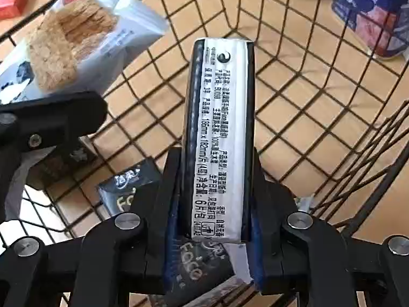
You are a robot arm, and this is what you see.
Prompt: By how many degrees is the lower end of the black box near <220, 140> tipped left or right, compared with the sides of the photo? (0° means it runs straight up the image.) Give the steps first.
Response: Ends: lower <215, 243>; upper <224, 37>
Result: Left by 3°.

